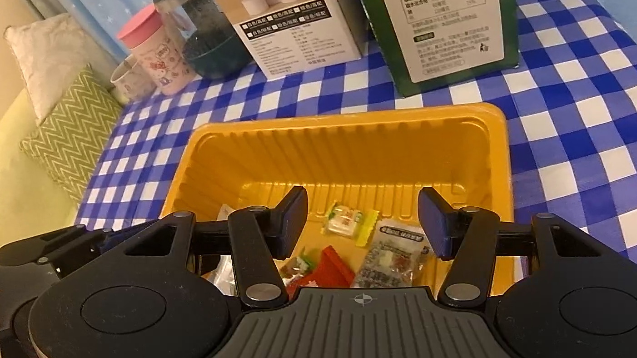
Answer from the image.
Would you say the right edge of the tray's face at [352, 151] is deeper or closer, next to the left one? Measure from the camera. closer
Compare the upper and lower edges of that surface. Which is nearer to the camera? upper
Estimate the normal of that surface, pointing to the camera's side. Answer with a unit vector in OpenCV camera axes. x=-0.31, y=0.76, z=-0.58
